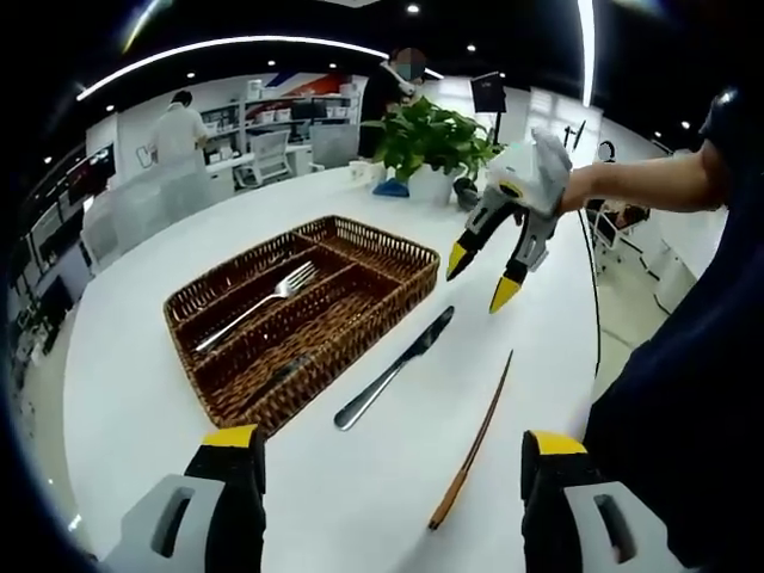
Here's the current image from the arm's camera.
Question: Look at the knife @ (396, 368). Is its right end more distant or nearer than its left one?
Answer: more distant

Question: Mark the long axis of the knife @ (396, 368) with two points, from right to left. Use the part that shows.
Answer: (455, 309) and (335, 425)

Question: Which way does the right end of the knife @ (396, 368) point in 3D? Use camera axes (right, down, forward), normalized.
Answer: x=0.66, y=-0.43, z=0.61

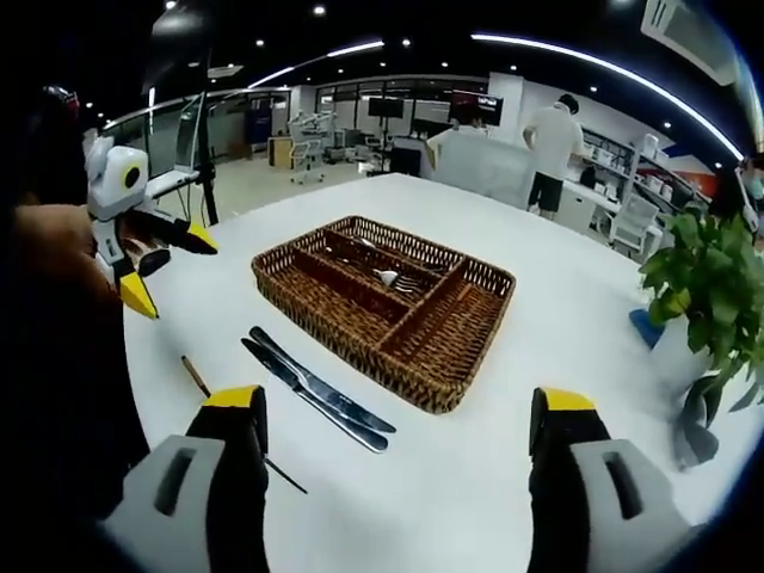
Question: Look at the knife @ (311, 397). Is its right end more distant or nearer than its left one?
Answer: nearer

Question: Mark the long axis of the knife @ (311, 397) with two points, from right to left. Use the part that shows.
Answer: (384, 450) and (245, 335)

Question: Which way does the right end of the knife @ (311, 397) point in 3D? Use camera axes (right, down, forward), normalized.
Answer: x=0.81, y=0.39, z=-0.43

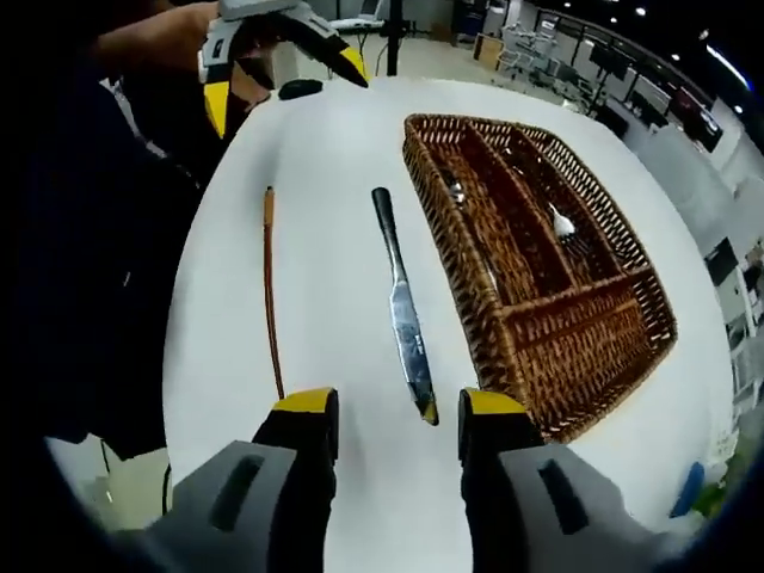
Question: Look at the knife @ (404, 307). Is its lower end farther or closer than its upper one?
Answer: closer

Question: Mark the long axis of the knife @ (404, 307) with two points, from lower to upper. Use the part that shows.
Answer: (427, 427) and (380, 187)

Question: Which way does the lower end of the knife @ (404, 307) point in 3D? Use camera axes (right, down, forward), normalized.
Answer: x=0.14, y=0.89, z=-0.44

